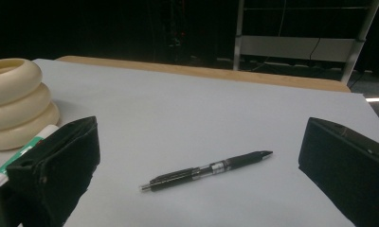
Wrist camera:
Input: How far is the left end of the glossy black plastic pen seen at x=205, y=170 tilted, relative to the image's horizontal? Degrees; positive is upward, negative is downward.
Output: -15
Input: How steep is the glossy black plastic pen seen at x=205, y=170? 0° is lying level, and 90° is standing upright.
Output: 0 degrees
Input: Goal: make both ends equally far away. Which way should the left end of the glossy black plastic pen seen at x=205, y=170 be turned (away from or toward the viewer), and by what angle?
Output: turn it away from the viewer by 15 degrees
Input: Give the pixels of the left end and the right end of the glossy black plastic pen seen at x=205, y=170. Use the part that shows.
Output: x=140, y=188 and x=272, y=152
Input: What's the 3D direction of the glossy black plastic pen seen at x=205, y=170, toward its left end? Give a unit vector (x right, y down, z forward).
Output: x=-0.95, y=0.21, z=-0.23
